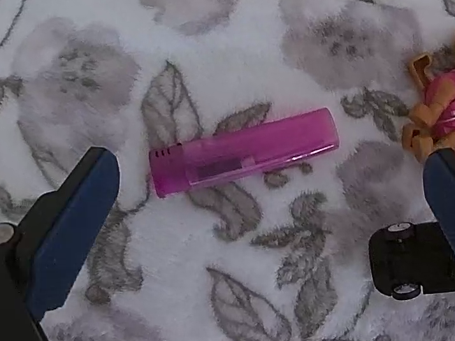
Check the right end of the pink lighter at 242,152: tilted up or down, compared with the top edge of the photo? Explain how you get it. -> Ends: right 335,125; left 149,176
Result: Up.
